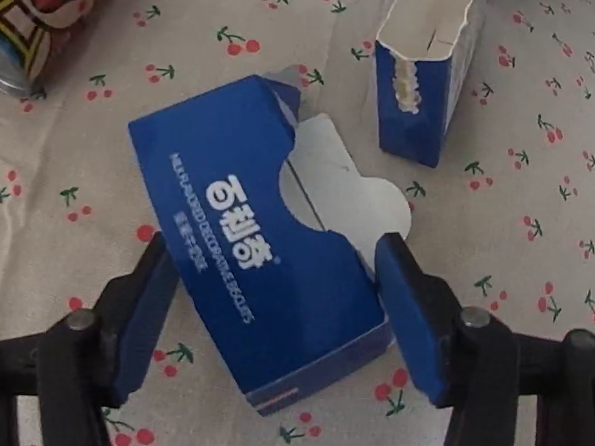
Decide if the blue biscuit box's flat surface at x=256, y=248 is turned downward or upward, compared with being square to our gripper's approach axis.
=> upward
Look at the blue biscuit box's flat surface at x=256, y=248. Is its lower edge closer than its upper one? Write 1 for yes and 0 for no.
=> 1
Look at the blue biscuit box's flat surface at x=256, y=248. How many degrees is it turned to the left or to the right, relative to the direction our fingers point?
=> 1 deg to the right
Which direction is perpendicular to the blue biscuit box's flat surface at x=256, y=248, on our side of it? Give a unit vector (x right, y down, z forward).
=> [0.08, -0.24, -0.97]
